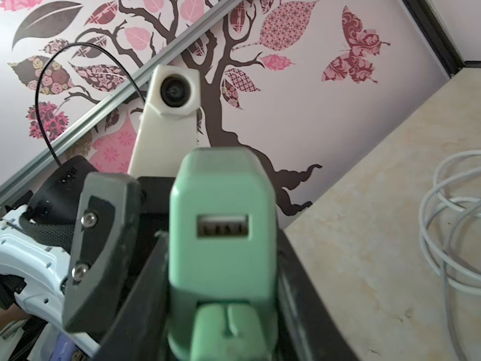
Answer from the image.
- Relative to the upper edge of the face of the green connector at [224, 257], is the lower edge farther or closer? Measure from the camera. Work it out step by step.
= Normal (right, down, forward): x=0.06, y=0.23, z=-0.97
Result: Farther.
